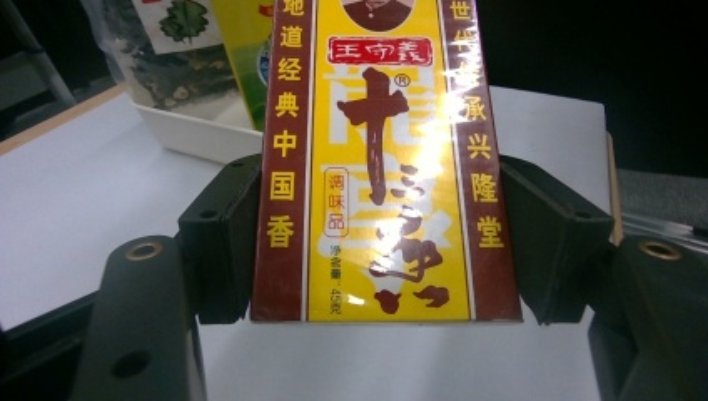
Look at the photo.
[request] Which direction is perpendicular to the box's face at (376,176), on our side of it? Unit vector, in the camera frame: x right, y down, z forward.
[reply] (0.04, -0.32, -0.95)
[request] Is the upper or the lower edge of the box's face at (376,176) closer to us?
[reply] lower
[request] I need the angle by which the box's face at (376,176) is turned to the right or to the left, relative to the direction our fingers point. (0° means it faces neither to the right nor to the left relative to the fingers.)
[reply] 3 degrees right
